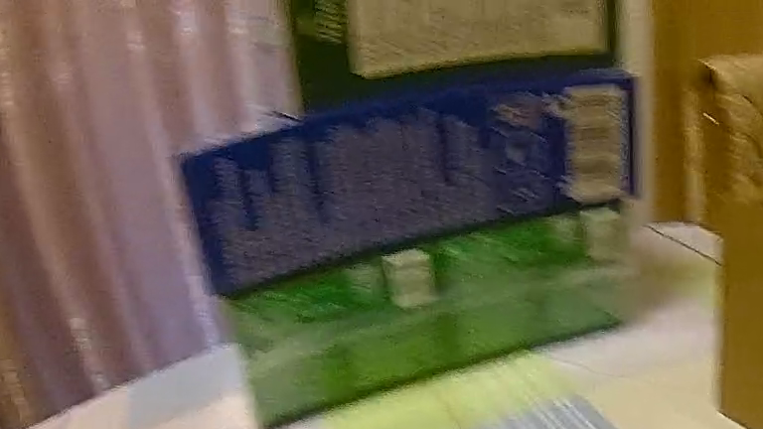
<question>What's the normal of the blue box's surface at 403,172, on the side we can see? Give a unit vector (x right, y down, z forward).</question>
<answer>[0.23, 0.17, -0.96]</answer>
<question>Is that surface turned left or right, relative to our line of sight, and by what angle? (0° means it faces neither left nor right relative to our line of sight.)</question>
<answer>15° right</answer>
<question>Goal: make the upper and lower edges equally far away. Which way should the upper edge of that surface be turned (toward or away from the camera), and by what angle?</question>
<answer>turn it 7° away from the camera</answer>
